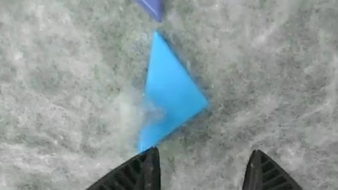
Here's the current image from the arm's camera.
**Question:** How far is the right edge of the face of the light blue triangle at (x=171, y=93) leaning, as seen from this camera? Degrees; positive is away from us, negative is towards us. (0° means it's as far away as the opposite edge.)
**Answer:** -2

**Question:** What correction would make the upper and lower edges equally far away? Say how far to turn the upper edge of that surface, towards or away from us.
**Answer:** Turn it 7° away from us.

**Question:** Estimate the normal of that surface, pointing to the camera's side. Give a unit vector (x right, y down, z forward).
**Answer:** [-0.04, 0.13, -0.99]

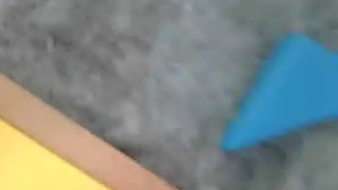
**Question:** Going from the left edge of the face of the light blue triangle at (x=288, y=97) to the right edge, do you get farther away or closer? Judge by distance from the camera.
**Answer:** Farther away.

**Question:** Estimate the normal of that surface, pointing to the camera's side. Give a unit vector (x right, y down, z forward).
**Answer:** [0.26, 0.01, -0.96]

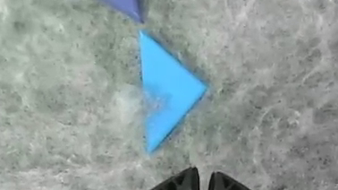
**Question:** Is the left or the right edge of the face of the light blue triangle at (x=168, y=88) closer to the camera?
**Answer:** The right edge.

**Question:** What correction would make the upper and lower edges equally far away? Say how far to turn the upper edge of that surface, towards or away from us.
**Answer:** Turn it 4° towards us.

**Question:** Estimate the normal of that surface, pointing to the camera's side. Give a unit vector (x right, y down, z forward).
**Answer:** [-0.17, -0.05, -0.98]

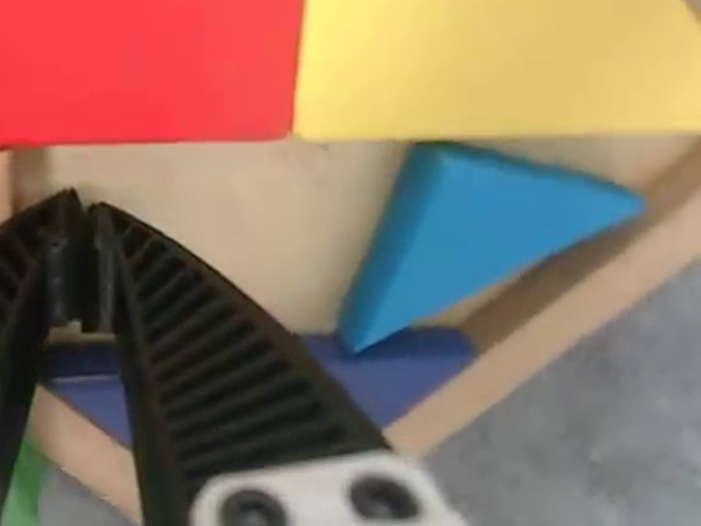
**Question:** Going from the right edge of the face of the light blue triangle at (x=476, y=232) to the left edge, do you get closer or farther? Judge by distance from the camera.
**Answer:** Closer.

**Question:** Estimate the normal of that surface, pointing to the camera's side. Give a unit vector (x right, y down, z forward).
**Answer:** [0.29, 0.61, -0.74]

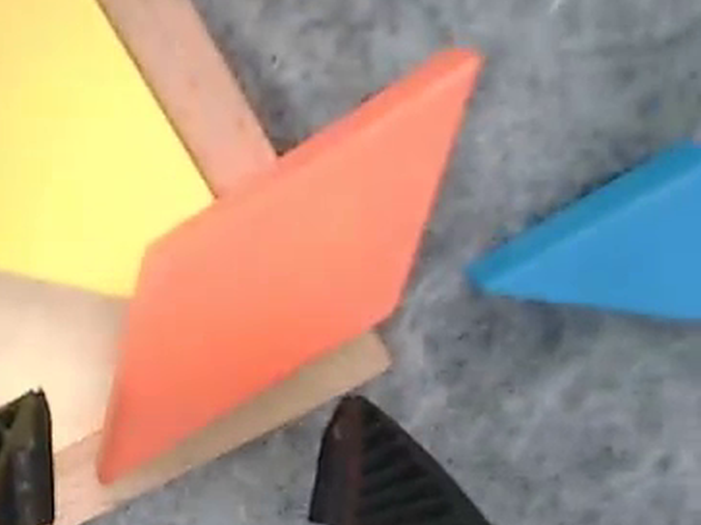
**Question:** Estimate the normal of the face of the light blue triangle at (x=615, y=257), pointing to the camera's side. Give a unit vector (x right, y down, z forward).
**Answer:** [0.23, 0.37, -0.90]

